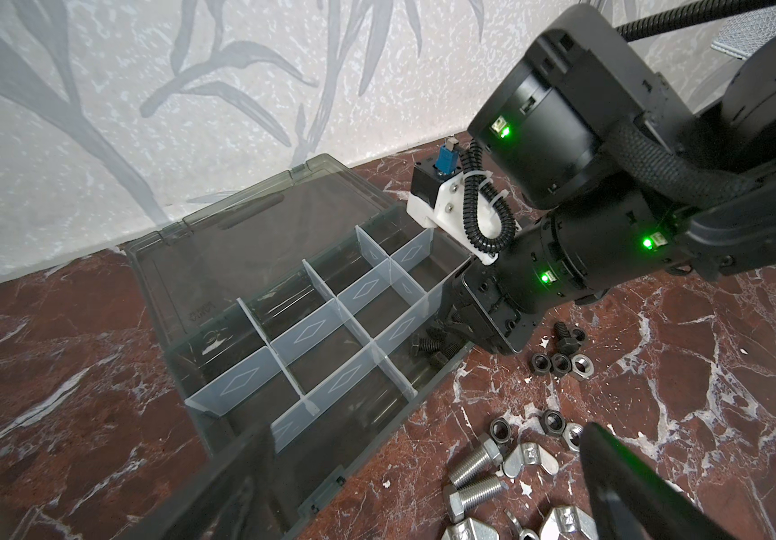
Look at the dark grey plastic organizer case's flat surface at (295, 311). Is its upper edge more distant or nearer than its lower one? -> More distant.
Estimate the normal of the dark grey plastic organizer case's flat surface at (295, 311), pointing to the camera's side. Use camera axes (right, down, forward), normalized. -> (-0.06, -0.59, -0.80)
